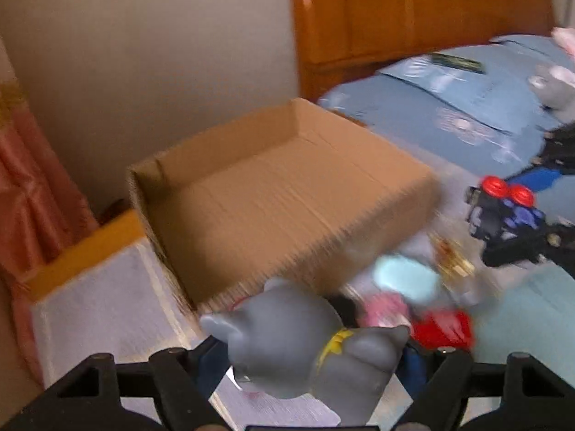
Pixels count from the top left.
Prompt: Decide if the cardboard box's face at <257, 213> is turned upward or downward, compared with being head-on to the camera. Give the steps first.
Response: Normal (right, down, forward): (-0.15, -0.75, -0.64)
Result: upward

